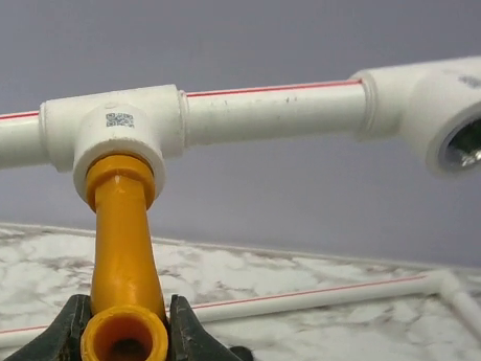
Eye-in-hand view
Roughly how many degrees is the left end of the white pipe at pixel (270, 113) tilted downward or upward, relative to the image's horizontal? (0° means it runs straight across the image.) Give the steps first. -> Ends: left (185, 121); right (365, 105)
Result: 5° down
